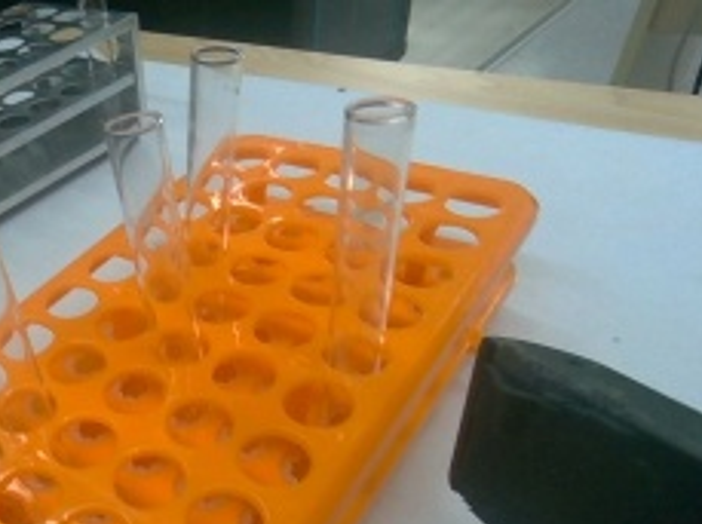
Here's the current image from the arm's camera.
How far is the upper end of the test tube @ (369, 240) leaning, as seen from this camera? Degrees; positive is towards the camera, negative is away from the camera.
29
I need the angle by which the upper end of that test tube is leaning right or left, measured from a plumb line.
2° left.
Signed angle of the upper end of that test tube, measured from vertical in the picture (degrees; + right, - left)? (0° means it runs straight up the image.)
6
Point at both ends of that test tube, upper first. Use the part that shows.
(384, 98) and (355, 372)
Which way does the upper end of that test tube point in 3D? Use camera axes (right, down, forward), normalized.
x=0.05, y=-0.87, z=-0.50
